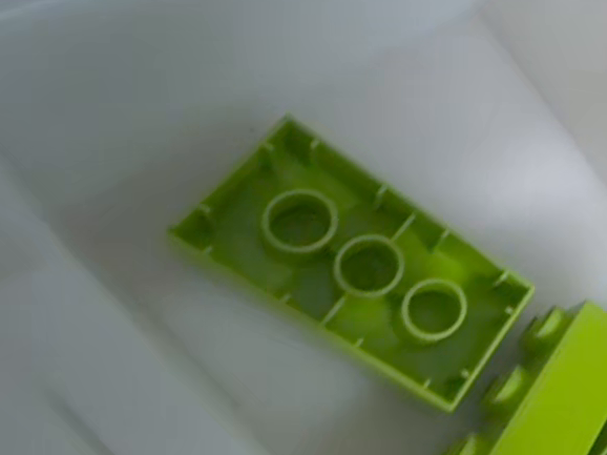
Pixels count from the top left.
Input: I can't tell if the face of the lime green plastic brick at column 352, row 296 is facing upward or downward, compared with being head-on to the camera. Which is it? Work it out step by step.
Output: Normal (right, down, forward): (0.02, -0.23, -0.97)
Result: up
